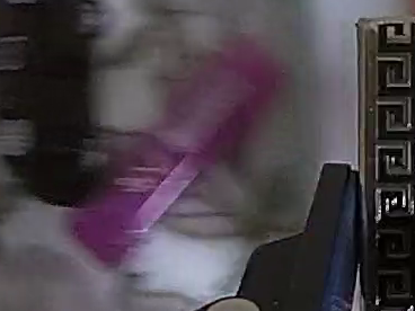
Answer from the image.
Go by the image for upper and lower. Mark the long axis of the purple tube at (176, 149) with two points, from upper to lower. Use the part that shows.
(265, 50) and (89, 249)
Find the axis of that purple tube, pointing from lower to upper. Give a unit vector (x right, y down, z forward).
(0.66, -0.75, 0.00)
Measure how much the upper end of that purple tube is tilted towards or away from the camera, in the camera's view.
towards by 1°
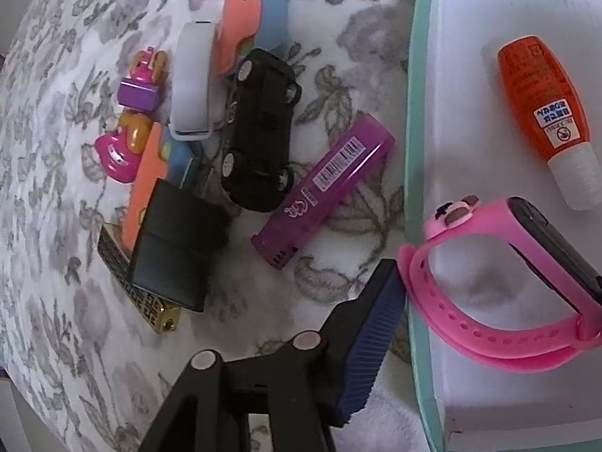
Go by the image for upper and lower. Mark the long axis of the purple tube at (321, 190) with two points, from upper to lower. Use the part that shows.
(383, 126) and (263, 258)
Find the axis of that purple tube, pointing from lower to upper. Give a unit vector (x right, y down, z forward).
(0.66, -0.71, -0.25)
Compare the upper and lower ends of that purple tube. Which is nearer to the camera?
upper
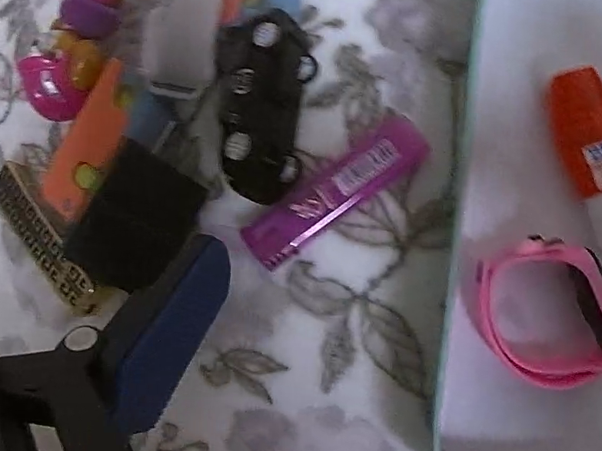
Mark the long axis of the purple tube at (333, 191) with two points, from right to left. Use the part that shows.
(417, 128) and (250, 252)
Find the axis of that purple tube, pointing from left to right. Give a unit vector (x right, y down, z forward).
(0.80, -0.60, -0.08)
